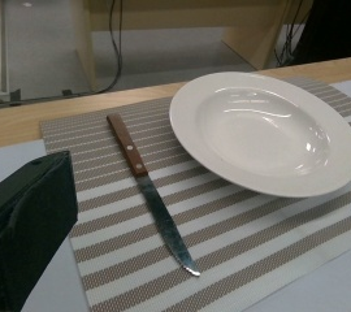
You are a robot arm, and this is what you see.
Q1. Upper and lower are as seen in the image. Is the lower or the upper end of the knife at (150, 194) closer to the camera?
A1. Lower

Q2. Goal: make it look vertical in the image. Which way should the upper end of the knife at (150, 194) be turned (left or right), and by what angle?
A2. Turn it right by 26°

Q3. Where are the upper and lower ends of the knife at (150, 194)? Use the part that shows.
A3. (111, 113) and (192, 278)

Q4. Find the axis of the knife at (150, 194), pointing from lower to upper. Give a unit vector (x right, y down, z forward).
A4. x=-0.43, y=-0.70, z=0.57

